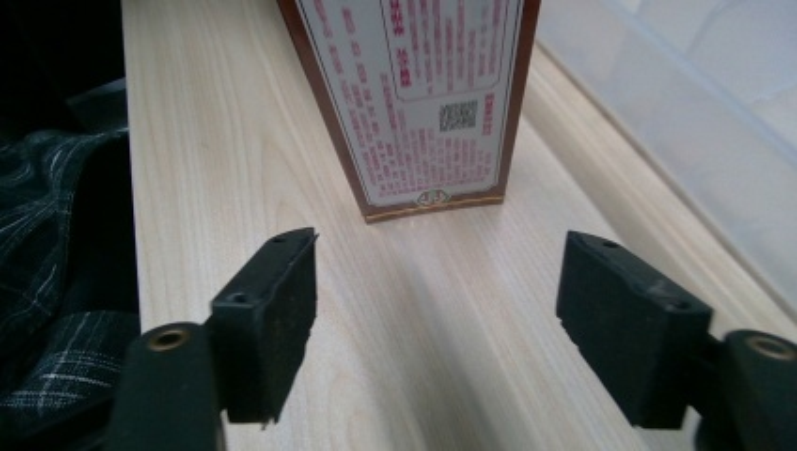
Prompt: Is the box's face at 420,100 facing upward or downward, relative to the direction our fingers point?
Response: Down

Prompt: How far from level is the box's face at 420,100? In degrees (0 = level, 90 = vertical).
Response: 87 deg

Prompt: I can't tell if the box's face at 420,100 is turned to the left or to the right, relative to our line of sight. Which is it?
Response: Right

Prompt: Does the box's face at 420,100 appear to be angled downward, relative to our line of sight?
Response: Yes

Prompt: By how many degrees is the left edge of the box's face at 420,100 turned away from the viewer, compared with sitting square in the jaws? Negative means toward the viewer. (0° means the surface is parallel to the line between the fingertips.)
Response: -5

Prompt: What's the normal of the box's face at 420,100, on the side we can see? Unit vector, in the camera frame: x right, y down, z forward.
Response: x=0.08, y=0.84, z=-0.54

